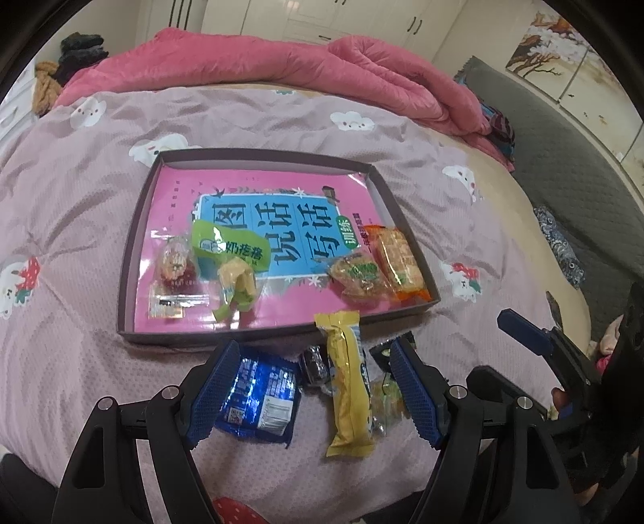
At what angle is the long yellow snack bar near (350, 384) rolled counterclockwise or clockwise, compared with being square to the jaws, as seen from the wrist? 6° CCW
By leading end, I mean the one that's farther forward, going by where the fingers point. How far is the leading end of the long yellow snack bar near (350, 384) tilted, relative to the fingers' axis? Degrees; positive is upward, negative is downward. 50
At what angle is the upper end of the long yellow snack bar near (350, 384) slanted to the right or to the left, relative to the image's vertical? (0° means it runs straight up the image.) 6° left
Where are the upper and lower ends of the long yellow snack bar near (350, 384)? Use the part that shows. (342, 310) and (356, 457)
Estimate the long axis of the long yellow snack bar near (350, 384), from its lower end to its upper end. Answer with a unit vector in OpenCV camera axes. x=-0.09, y=-0.88, z=0.47
